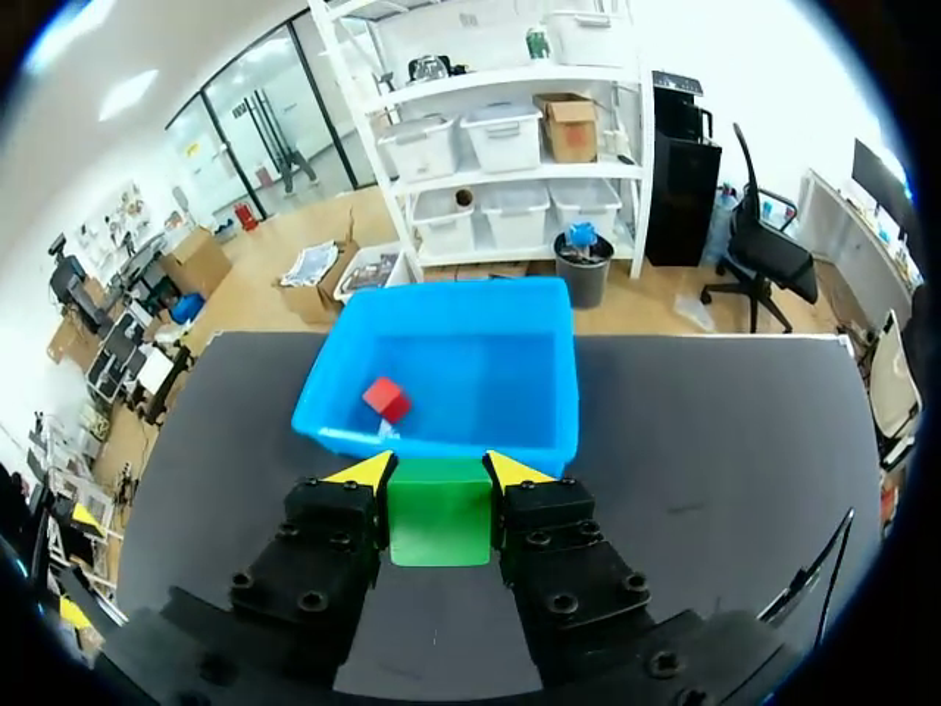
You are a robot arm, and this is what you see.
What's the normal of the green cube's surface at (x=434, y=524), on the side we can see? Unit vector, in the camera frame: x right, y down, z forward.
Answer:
x=0.06, y=-0.12, z=-0.99
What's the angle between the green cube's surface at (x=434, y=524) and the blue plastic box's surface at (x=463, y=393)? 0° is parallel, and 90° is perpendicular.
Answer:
33 degrees
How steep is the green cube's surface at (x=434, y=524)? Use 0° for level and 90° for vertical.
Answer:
34 degrees
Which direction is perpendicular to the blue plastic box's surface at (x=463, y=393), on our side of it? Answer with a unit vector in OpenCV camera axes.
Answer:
x=-0.20, y=-0.59, z=-0.79
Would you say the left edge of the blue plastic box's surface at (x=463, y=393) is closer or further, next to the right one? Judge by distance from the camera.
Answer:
Further
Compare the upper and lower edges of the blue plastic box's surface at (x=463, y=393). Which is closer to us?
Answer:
Lower
